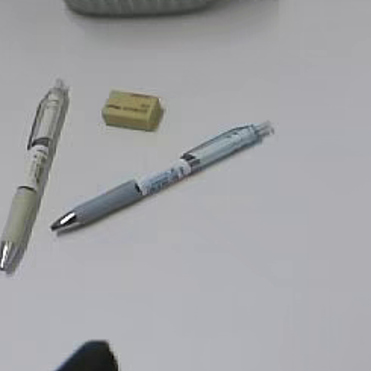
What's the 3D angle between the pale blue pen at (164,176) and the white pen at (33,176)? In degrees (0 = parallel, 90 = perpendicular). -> 55 deg
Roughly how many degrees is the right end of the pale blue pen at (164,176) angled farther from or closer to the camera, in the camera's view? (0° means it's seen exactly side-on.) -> Farther by 11 deg
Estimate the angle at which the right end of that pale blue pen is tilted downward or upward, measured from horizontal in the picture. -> Up by 27 deg
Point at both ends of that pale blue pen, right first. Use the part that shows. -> (270,123) and (53,232)
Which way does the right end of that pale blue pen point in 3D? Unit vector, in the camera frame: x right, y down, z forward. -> [0.87, -0.45, 0.20]
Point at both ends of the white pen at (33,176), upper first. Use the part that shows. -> (61,80) and (5,272)
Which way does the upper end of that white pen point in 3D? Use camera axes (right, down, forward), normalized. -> [0.11, -0.78, 0.62]
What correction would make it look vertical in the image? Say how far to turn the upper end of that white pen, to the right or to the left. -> Turn it left by 16 deg
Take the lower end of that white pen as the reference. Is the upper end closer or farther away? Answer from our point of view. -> Farther away
